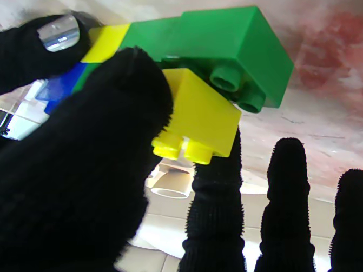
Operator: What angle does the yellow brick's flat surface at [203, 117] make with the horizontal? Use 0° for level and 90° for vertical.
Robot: 88 degrees.
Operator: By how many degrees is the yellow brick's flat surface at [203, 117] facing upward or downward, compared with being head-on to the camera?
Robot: 2 degrees down.
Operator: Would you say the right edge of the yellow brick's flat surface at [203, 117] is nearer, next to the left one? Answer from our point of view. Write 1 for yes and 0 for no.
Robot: 0
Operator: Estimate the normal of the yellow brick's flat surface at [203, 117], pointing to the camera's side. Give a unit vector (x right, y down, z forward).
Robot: x=0.61, y=0.06, z=-0.79
